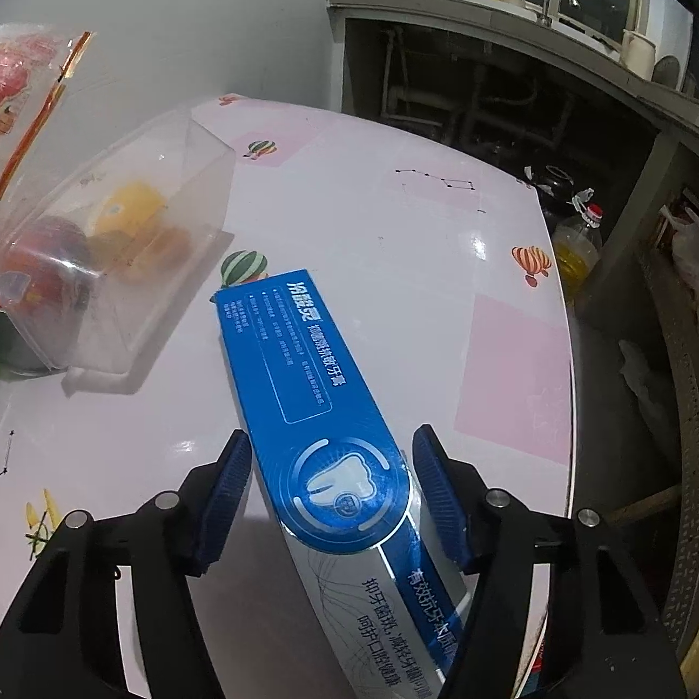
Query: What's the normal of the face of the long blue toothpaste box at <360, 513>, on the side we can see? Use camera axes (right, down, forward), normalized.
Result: x=0.06, y=-0.50, z=-0.86
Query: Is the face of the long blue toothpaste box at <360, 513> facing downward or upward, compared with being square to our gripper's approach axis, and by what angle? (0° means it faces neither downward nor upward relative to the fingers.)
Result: 45 degrees up.
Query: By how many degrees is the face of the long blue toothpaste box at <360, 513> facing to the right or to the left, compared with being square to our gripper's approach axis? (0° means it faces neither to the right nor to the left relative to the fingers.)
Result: 1 degree right.
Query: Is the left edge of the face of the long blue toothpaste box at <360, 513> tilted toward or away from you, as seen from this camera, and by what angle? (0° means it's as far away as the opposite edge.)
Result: 6 degrees toward.
